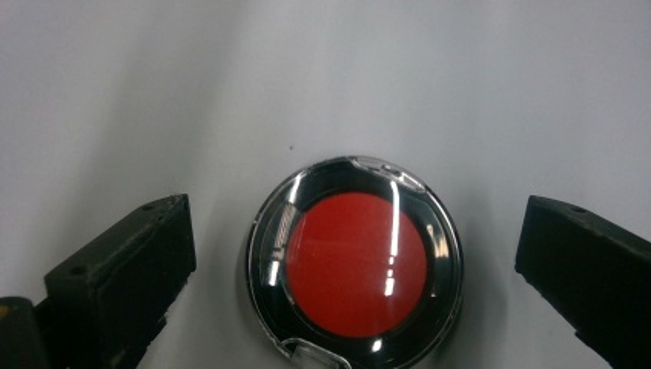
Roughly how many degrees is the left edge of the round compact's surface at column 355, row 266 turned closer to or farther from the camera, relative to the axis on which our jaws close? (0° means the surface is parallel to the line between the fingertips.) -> Closer by 2°
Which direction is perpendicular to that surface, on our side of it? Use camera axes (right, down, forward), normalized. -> x=0.03, y=-0.26, z=-0.96
